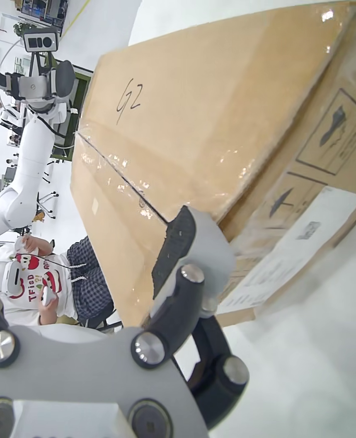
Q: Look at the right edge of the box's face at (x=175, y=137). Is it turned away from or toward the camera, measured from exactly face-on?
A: Toward the camera.
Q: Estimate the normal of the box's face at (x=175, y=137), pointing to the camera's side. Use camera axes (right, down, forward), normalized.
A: [-0.71, -0.06, -0.70]
